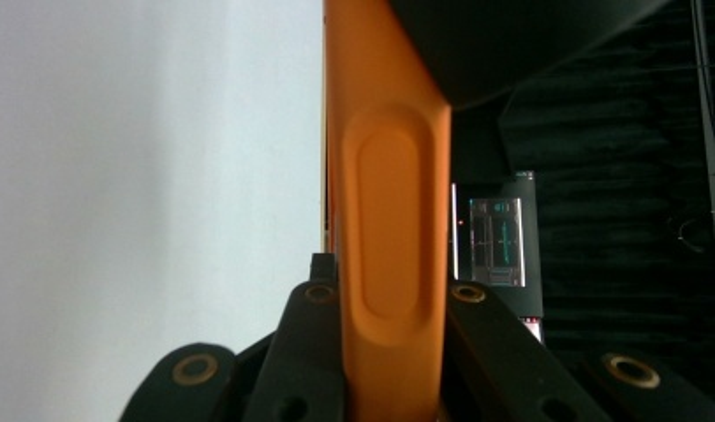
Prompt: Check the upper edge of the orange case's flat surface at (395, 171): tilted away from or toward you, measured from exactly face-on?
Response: Toward me.

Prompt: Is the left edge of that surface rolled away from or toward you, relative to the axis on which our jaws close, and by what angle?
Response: 3 deg away from me.

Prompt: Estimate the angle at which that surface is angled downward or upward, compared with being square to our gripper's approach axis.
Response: 1 deg downward.

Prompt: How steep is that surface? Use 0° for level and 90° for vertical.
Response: 81 deg.

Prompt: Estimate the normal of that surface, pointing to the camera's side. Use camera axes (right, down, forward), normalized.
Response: [-0.01, 0.33, -0.94]

